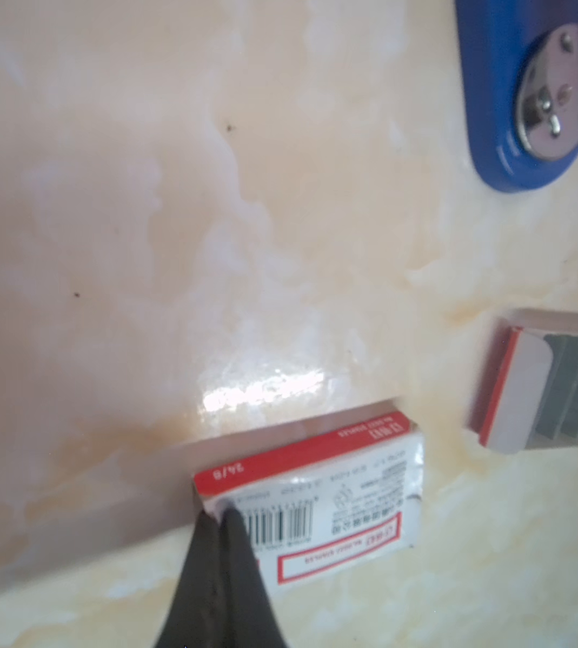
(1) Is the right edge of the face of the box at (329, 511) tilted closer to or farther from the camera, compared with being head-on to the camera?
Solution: Farther
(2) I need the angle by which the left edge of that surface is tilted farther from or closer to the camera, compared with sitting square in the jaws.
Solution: 16° closer
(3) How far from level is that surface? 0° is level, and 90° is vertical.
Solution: 3°
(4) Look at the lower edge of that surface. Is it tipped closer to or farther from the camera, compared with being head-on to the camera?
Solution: Farther
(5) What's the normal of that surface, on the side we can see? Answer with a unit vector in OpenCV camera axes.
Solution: [0.45, 0.21, -0.87]
